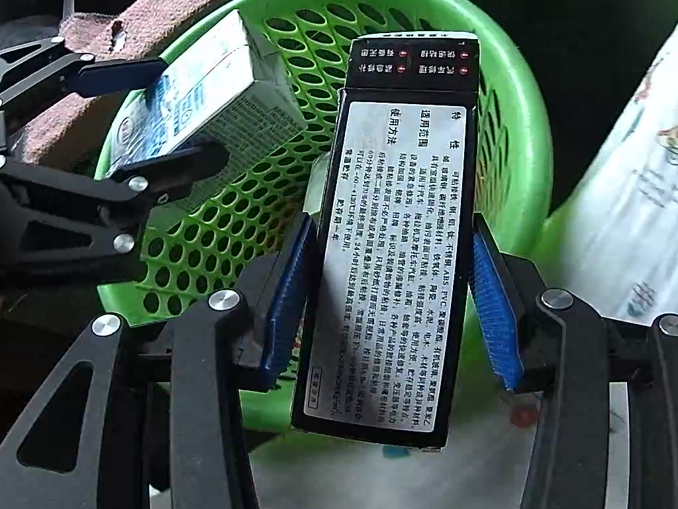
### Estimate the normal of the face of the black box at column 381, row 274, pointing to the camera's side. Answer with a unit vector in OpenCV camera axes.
[-0.21, -0.09, -0.97]

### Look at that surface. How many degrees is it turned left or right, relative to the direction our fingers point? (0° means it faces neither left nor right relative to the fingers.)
8 degrees left.

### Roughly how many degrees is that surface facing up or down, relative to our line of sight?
2 degrees up.

